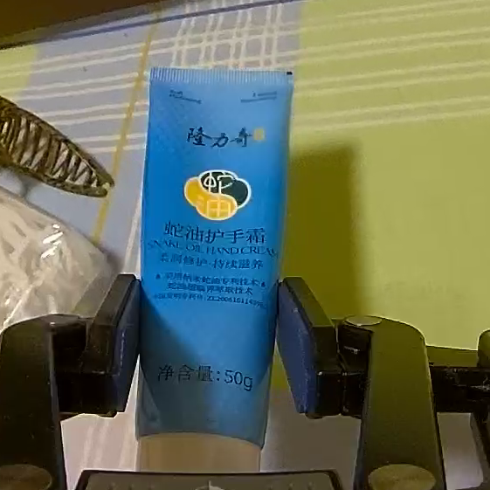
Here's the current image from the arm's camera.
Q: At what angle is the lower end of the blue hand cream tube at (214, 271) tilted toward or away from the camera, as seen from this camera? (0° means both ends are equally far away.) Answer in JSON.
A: {"direction": "toward", "degrees": 3}
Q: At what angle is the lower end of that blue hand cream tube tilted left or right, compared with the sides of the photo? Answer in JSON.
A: {"direction": "left", "degrees": 5}
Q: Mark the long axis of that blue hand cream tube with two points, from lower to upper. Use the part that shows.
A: (196, 473) and (231, 68)
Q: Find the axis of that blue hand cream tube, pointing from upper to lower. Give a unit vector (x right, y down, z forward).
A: (-0.08, 0.99, -0.09)
